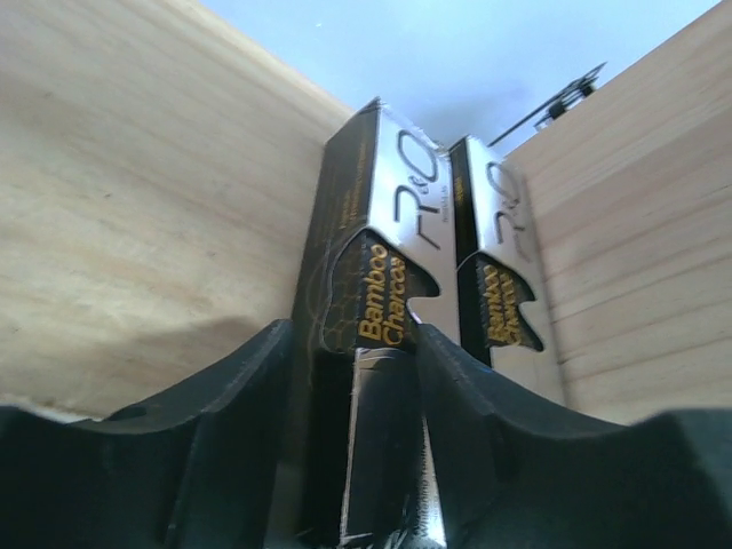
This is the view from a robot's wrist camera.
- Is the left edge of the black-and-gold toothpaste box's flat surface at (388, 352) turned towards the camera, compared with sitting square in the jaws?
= yes
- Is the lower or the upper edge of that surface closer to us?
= the lower edge
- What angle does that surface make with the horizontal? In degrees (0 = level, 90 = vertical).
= 0°
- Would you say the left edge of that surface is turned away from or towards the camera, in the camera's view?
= towards the camera
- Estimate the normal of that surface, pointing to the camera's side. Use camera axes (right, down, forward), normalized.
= (0.62, -0.42, -0.66)
